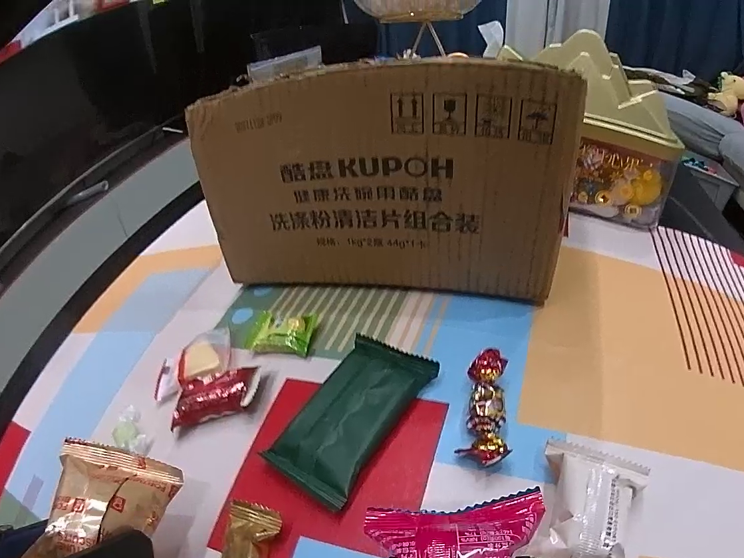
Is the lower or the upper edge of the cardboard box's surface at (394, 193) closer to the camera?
upper
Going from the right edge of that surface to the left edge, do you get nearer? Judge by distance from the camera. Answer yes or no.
no
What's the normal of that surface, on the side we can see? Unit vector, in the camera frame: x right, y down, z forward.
(-0.30, 0.57, -0.77)
